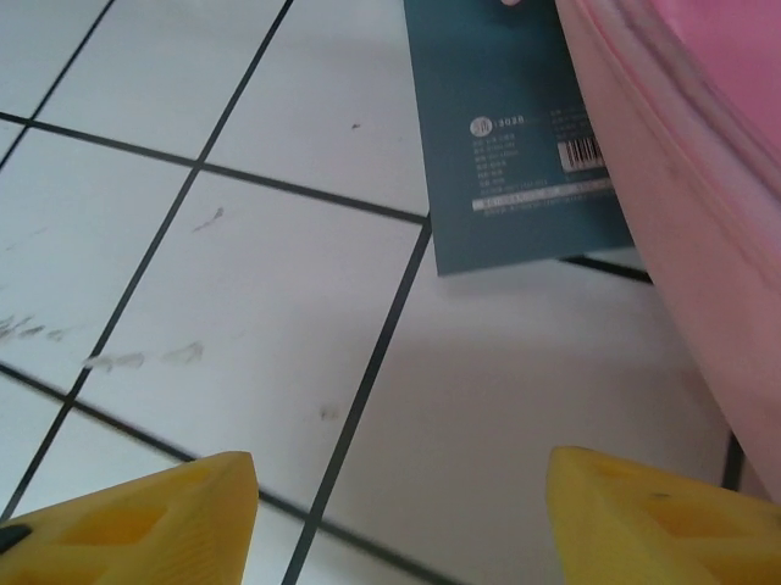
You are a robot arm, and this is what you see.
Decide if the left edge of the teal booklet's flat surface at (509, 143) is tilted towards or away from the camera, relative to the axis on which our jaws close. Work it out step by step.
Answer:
Normal (right, down, forward): x=-0.23, y=-0.33, z=-0.92
Line between the fingertips: x=1.00, y=-0.02, z=-0.01
Result: Away from the camera
